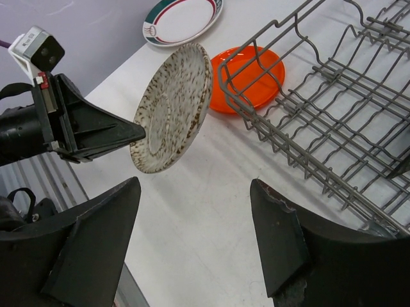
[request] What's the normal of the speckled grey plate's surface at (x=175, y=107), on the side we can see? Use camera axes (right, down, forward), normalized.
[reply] x=-0.88, y=-0.12, z=-0.46
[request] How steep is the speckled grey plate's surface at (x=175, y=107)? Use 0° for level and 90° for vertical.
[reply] 43°
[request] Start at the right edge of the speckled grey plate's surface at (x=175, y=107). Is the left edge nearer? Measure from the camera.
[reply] no
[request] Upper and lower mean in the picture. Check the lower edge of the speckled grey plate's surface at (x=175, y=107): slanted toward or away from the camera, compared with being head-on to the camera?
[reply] toward
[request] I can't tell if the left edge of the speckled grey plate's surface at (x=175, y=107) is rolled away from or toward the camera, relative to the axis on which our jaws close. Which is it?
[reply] away
